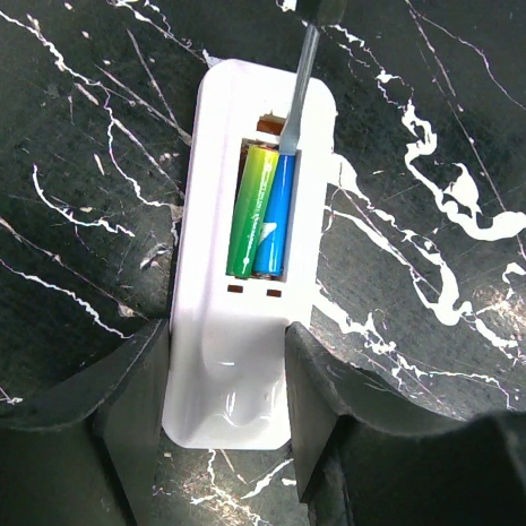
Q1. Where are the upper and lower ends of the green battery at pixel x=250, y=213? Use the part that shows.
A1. x=264, y=147 and x=236, y=276

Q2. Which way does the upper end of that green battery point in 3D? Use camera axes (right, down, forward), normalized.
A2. (0.21, -0.98, -0.06)

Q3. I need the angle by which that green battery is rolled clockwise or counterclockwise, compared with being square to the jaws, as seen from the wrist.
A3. clockwise by 15°

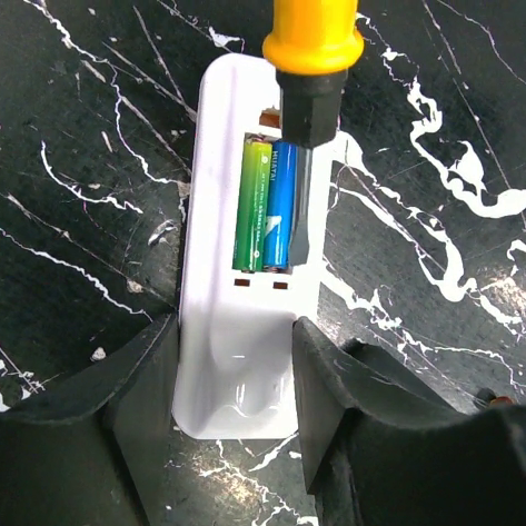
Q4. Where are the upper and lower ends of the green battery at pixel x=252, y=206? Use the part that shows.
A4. x=258, y=139 and x=245, y=271

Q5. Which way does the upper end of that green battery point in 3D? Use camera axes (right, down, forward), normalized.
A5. (0.10, -1.00, -0.01)

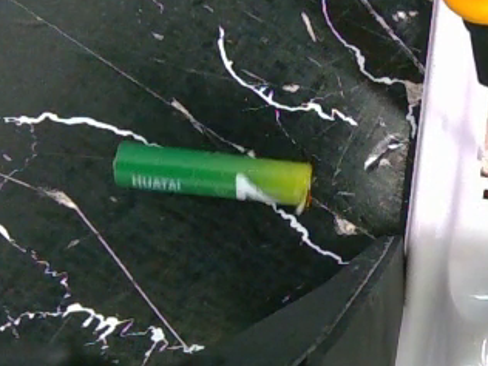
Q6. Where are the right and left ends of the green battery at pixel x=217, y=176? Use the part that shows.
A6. x=311, y=187 and x=112, y=165

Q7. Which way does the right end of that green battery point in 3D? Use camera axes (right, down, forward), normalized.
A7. (0.98, 0.12, -0.15)

